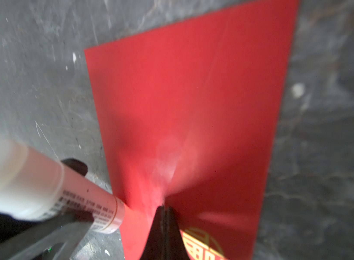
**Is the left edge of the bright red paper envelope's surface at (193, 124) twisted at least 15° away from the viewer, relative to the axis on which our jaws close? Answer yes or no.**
Yes.

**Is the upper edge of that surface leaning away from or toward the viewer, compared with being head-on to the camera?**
Toward the viewer.

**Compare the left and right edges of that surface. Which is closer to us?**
The right edge.

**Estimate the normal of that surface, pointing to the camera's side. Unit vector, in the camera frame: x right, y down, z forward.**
x=-0.49, y=0.29, z=-0.82

